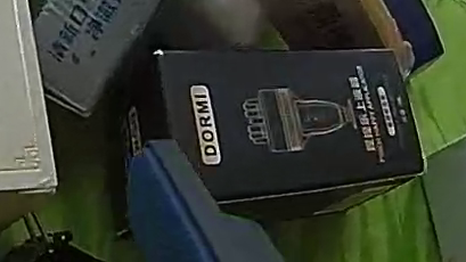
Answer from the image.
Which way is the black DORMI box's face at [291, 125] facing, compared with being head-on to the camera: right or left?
Right.

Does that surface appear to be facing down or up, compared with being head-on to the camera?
Up.

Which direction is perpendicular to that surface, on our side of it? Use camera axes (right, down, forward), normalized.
[0.50, -0.32, -0.80]

